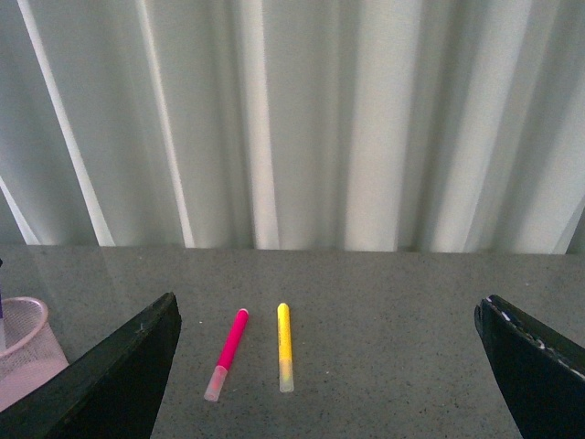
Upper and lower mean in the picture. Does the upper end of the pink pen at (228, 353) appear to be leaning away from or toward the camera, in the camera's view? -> away
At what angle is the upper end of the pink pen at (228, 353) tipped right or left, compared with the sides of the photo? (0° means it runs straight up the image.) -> right by 22 degrees
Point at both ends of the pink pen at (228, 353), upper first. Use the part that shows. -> (245, 309) and (209, 400)
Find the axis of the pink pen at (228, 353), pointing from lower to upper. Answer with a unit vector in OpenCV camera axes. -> x=0.16, y=-0.46, z=0.87
